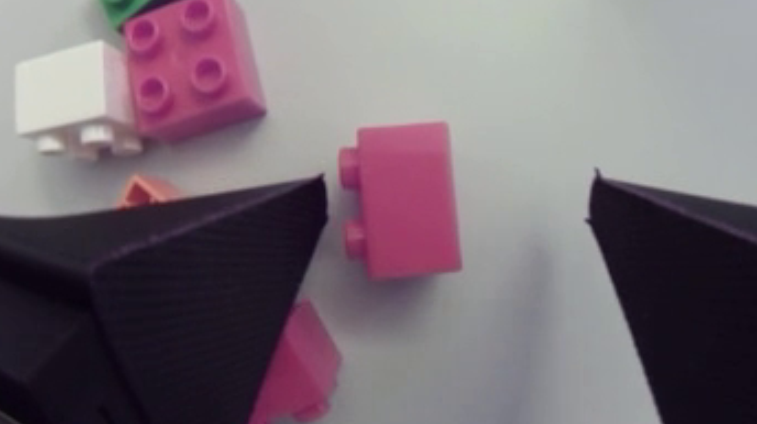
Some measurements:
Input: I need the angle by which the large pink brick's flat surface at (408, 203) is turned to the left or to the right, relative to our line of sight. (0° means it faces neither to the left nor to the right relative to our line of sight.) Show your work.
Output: Normal (right, down, forward): [-0.06, 0.03, -1.00]
Result: 0°
